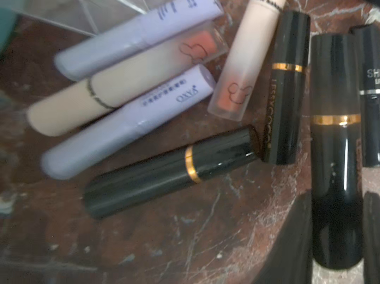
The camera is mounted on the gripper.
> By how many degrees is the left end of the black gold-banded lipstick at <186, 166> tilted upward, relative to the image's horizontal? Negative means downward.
-21
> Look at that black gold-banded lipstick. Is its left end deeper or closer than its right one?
deeper
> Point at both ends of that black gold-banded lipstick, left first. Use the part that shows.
<83, 205> and <258, 138>
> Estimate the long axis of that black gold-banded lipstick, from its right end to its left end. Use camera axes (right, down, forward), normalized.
[-0.86, 0.28, 0.43]
